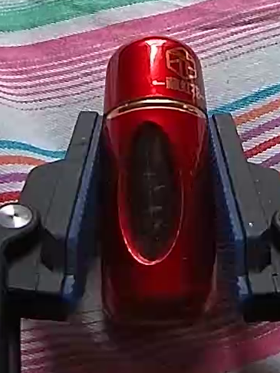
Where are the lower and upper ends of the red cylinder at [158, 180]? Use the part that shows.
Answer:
[159, 322] and [155, 37]
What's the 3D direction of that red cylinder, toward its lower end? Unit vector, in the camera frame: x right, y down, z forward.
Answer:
x=0.00, y=0.98, z=-0.20
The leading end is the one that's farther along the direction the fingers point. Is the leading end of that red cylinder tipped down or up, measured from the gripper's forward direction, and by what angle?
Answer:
41° up
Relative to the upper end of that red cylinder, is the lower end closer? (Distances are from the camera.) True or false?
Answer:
true
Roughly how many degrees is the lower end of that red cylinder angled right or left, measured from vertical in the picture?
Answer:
1° right
